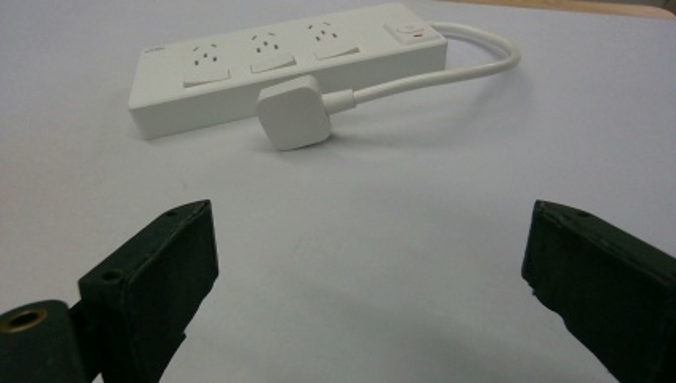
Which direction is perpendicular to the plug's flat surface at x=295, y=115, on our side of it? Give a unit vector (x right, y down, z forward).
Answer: [0.03, 0.66, -0.75]
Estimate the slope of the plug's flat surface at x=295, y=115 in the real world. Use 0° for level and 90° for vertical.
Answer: 85°.
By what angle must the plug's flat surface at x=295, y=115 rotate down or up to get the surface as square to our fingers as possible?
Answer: Turn it 23° up.
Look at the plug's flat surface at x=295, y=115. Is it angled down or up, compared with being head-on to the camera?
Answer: Down.
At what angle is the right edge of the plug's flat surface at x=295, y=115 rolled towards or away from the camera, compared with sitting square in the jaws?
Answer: 1° away from the camera.
